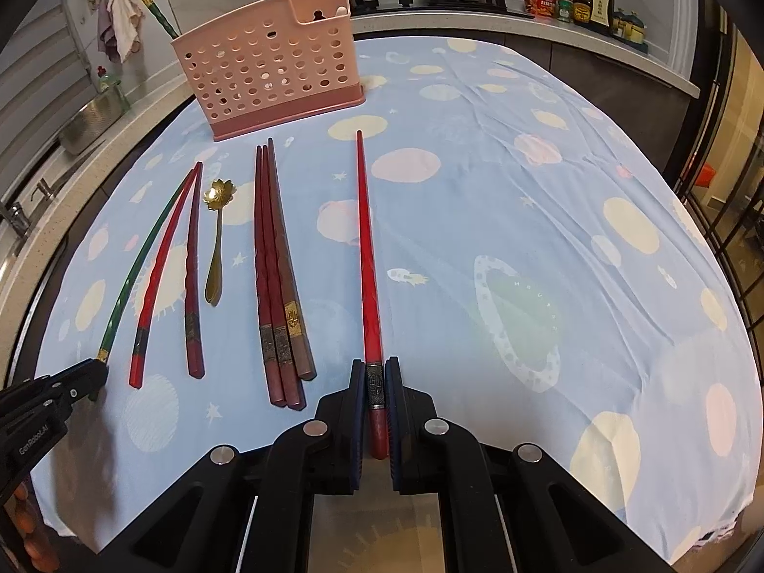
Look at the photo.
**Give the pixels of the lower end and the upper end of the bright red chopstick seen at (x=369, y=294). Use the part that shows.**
(x=381, y=459) and (x=358, y=130)

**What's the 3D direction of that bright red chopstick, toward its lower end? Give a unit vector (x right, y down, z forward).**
x=0.08, y=0.82, z=-0.56

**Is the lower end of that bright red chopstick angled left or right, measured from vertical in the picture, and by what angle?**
right by 4 degrees

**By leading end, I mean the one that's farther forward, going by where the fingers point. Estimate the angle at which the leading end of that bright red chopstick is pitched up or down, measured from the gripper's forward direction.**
up by 42 degrees

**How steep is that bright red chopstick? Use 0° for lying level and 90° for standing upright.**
1 degree

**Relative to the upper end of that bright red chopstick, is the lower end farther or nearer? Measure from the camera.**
nearer

